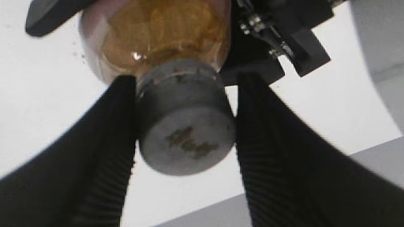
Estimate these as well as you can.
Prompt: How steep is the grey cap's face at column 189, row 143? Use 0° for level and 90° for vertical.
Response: 11 degrees

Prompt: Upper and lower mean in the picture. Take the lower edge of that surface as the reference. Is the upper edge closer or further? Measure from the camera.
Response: closer

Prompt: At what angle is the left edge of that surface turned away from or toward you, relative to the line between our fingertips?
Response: 6 degrees toward

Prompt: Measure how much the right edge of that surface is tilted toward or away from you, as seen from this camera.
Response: 9 degrees away

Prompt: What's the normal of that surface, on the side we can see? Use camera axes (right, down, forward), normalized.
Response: x=0.15, y=0.58, z=-0.80

